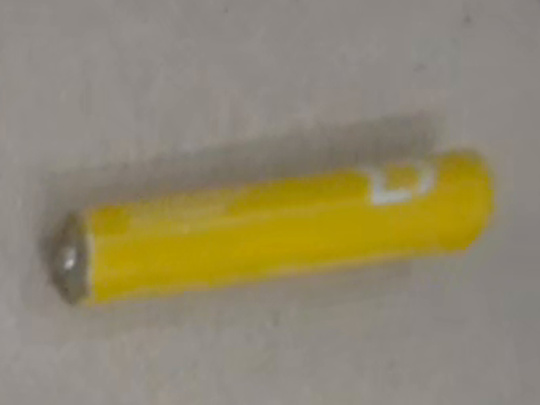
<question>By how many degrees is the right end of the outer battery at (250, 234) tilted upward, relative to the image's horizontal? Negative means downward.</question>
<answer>9</answer>
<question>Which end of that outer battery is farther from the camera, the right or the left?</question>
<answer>The right end.</answer>
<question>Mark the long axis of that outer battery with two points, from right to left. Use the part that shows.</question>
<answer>(492, 195) and (49, 265)</answer>
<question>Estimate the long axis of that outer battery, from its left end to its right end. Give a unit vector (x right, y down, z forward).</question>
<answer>[0.88, -0.05, 0.47]</answer>
